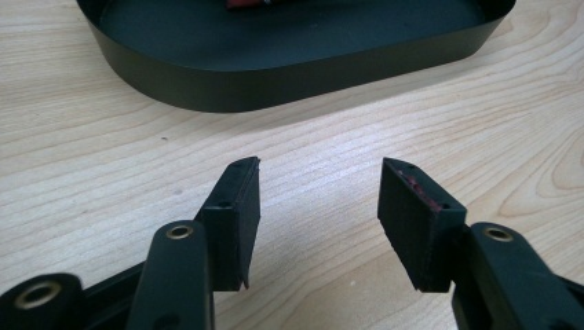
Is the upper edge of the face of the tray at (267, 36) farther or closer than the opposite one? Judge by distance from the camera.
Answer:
farther
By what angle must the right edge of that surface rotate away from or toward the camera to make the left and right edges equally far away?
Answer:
turn it 8 degrees toward the camera
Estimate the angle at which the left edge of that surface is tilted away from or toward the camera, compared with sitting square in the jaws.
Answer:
8 degrees toward
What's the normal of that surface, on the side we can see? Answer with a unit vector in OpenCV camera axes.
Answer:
x=0.14, y=-0.51, z=-0.85
